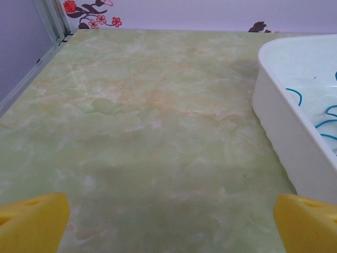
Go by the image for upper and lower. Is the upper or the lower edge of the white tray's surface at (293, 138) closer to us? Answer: Upper.
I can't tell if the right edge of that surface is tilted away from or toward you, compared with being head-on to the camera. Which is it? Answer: Toward.
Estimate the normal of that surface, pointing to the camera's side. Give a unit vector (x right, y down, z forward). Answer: (-0.98, 0.18, 0.09)
